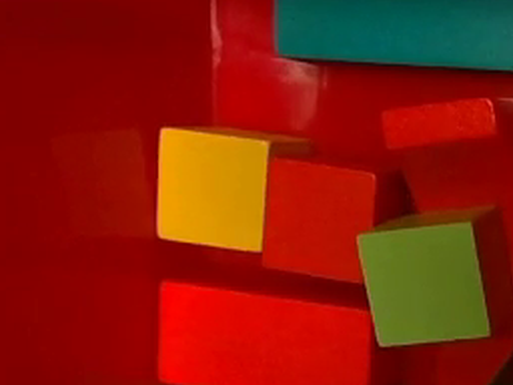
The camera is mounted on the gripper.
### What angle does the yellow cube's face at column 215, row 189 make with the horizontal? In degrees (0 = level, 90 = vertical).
4 degrees

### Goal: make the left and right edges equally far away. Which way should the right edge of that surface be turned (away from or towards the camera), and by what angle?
turn it away from the camera by 27 degrees

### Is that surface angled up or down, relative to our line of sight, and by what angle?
down by 7 degrees

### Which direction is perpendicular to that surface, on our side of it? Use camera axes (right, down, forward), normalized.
[-0.42, 0.11, -0.90]

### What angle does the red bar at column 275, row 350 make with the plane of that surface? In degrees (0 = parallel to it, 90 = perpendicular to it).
4 degrees

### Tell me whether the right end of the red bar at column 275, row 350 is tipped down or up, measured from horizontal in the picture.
down

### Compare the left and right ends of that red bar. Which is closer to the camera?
right

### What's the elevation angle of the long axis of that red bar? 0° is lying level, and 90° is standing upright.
7 degrees

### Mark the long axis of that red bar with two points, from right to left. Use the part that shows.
column 388, row 366 and column 151, row 332

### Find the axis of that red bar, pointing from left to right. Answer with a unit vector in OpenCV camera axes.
[0.88, 0.11, -0.46]

